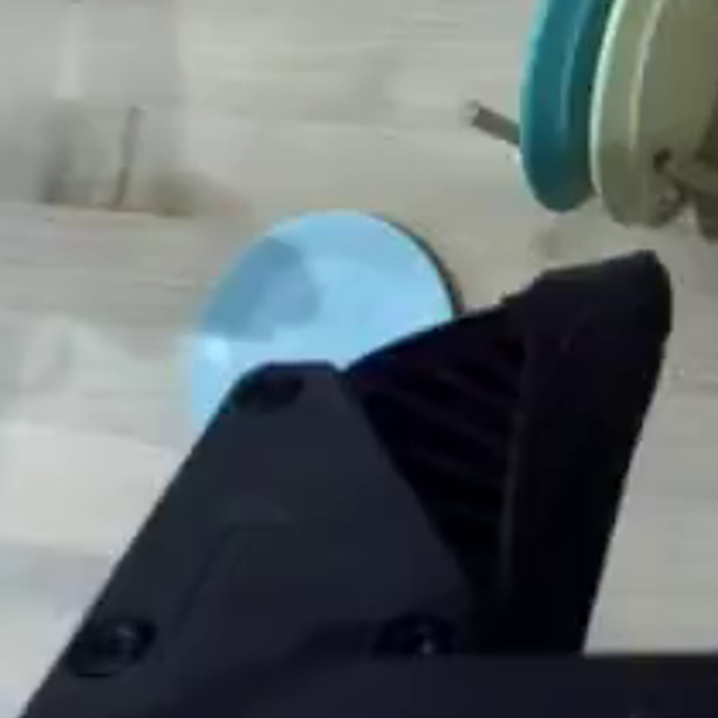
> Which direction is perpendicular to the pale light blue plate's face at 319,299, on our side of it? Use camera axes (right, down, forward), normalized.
x=-0.58, y=-0.03, z=-0.81
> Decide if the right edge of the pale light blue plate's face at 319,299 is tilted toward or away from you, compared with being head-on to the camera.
toward me
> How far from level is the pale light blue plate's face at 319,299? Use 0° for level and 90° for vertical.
3 deg
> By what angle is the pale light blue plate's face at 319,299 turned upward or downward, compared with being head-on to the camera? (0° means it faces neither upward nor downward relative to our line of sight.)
5 deg upward
